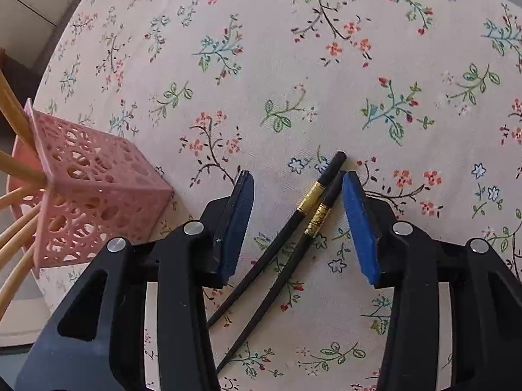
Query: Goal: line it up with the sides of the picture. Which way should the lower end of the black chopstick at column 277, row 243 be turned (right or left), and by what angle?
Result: Turn it 38° right
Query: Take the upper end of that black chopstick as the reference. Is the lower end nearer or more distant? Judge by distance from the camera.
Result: More distant
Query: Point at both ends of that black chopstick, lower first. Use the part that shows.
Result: column 207, row 326 and column 343, row 152
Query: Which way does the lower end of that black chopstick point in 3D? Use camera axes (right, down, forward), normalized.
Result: x=-0.56, y=0.79, z=0.24
